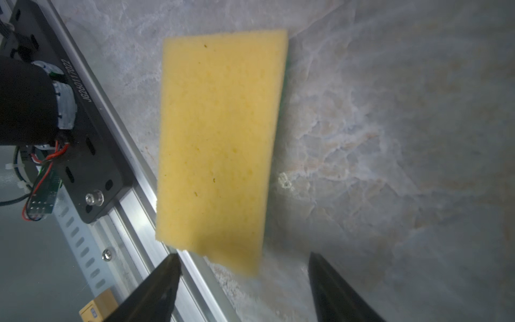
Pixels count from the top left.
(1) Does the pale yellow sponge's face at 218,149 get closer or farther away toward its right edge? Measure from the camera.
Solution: Closer.
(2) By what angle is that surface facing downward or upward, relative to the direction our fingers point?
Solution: Up by 22 degrees.
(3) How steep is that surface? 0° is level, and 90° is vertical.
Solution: 1 degree.
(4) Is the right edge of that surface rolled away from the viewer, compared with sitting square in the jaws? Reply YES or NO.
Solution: NO
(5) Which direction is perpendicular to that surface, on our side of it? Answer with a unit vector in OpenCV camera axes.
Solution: x=-0.29, y=0.07, z=-0.96
